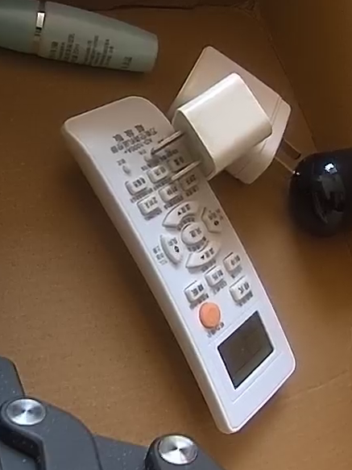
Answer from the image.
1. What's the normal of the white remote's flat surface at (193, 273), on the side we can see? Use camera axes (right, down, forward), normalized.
[0.54, -0.29, -0.79]
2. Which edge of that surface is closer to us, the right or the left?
left
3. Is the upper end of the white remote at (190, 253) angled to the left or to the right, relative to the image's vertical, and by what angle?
left by 28 degrees
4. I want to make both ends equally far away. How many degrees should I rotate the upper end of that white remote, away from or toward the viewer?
turn it away from the viewer by 5 degrees
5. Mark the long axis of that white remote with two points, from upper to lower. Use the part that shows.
(97, 99) and (265, 415)
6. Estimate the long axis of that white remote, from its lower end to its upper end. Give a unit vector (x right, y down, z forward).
[-0.51, -0.86, -0.03]
